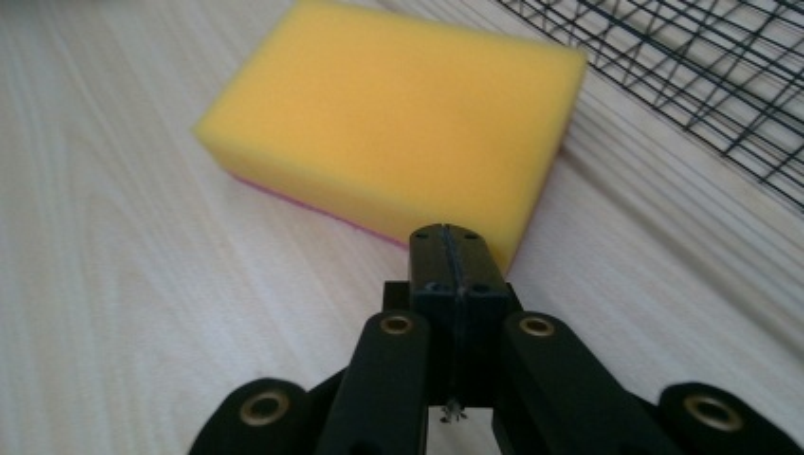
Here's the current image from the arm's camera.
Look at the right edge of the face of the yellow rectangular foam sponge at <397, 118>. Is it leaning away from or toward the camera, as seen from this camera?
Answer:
toward
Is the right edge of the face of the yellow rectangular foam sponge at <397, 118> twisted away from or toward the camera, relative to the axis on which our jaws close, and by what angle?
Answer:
6° toward
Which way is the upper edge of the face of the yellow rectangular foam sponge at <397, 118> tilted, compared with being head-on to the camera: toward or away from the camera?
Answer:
away
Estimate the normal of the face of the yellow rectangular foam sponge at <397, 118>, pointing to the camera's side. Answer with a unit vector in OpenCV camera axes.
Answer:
x=-0.10, y=-0.40, z=-0.91
